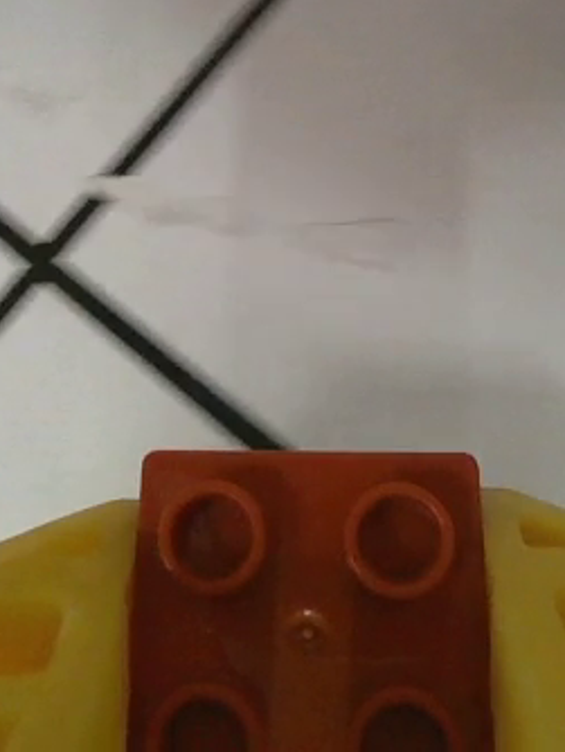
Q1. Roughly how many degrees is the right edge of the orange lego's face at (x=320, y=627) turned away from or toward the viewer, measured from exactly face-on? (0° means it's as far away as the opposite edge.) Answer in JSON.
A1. {"direction": "toward", "degrees": 1}

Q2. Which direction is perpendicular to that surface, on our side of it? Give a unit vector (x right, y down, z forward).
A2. [-0.05, -0.18, -0.98]

